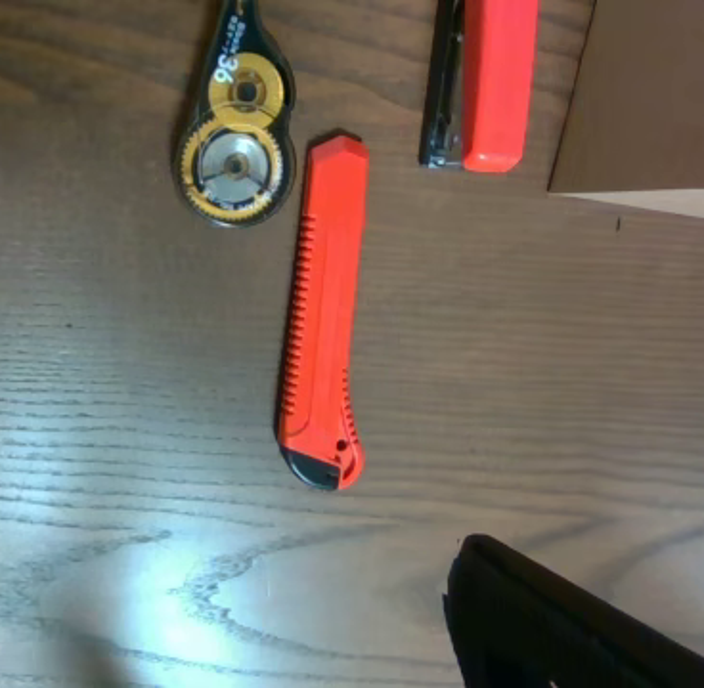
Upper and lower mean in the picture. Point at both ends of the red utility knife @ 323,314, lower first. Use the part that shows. 305,486 and 341,136
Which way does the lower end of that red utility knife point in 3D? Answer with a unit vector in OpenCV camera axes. x=-0.11, y=0.99, z=0.13
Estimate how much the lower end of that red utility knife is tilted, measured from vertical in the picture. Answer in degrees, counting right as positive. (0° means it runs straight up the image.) -6
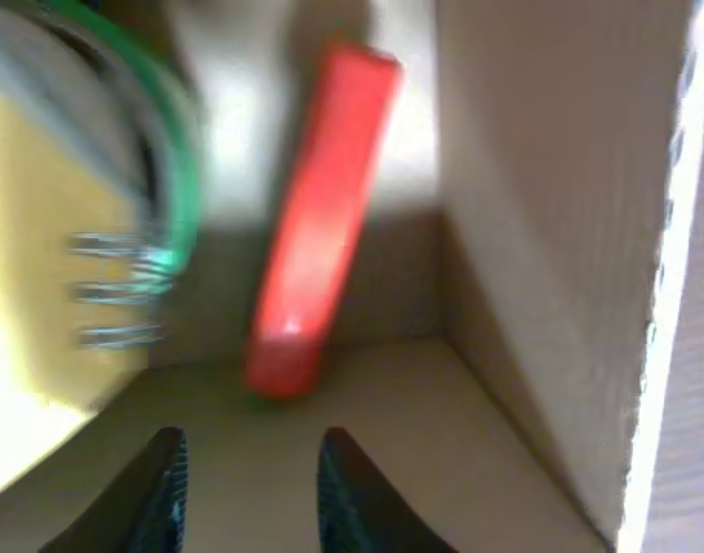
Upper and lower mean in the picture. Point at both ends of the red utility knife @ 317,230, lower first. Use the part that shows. 275,398 and 363,48
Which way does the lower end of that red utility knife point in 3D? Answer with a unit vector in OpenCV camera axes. x=-0.26, y=0.94, z=0.22
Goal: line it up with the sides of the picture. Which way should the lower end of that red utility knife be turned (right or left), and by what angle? Turn it 14 degrees right
